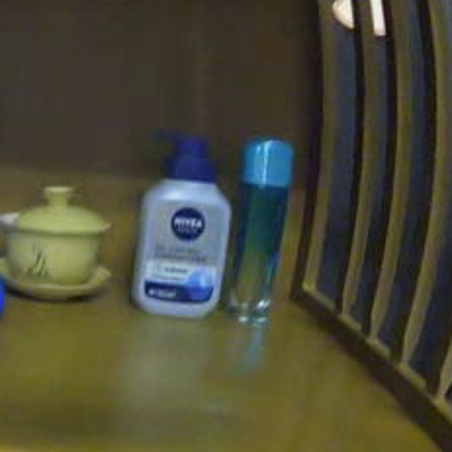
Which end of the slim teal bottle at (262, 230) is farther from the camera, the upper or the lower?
lower
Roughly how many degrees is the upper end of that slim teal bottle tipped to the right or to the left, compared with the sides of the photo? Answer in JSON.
{"direction": "right", "degrees": 8}
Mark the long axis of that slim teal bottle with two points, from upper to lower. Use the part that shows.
(270, 138) and (246, 321)
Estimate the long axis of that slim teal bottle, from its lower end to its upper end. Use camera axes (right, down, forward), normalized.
x=0.12, y=-0.96, z=-0.24
